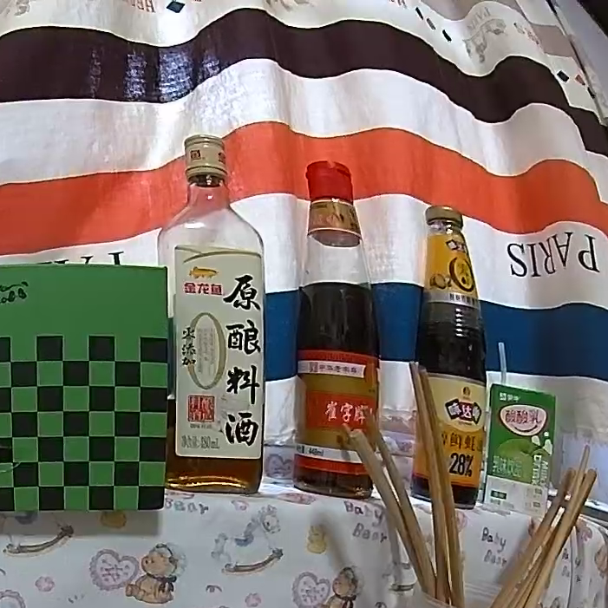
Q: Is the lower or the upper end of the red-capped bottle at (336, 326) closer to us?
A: The lower end
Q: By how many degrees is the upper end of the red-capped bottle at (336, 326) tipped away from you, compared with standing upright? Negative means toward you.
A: 3
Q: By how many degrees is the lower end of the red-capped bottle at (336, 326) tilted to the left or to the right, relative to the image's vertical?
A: To the left by 1°
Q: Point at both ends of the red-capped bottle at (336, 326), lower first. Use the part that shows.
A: (324, 493) and (328, 162)
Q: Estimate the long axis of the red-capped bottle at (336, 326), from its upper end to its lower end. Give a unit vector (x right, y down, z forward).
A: (-0.06, 0.96, -0.29)
